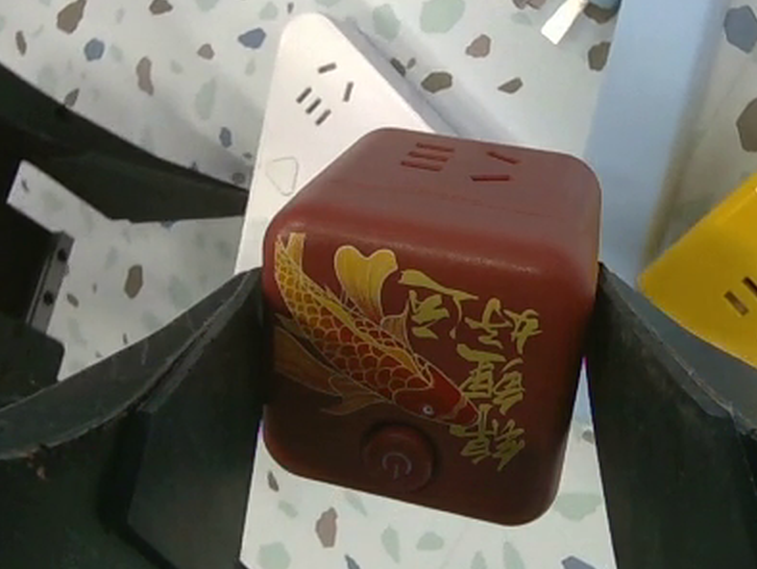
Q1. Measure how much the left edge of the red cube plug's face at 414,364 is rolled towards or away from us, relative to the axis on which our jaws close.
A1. 12° away

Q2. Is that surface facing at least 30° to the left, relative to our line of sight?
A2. No

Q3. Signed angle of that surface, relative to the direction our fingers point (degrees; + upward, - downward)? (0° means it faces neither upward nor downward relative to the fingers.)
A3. 31

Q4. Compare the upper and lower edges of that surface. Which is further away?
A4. Lower

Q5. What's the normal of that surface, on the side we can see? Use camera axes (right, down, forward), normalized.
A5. (-0.28, 0.42, -0.86)

